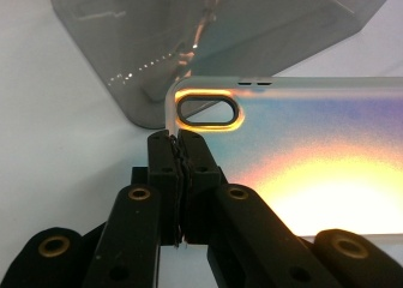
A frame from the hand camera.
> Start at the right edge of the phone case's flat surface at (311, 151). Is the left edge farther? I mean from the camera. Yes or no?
No
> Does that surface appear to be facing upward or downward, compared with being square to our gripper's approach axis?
Up
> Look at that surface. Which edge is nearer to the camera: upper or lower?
Lower
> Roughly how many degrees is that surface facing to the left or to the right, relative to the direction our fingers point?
Left by 1 deg
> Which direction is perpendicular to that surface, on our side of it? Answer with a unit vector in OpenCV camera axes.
(0.17, -0.22, -0.96)
